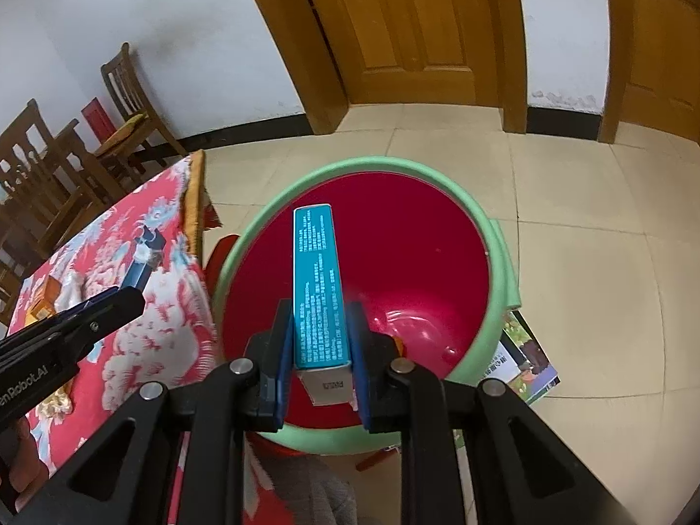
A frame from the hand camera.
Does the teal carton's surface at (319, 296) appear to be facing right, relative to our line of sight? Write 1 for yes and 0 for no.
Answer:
0
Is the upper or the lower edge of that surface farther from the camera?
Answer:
the upper edge
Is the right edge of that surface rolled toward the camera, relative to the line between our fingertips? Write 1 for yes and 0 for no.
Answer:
1
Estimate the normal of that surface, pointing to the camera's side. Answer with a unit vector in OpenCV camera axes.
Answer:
[-0.11, -0.66, -0.74]
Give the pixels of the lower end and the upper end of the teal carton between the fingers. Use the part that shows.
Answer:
(326, 405) and (311, 205)
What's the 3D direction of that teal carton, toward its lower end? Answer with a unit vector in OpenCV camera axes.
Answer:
[0.14, 0.74, -0.66]
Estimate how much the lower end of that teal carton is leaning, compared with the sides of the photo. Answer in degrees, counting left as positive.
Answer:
-5
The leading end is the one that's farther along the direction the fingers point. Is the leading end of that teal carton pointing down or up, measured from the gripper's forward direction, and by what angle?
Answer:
up by 27°
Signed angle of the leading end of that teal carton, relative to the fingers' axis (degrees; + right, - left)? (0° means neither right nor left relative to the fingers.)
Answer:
-4
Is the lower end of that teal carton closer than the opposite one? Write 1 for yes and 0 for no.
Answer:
1
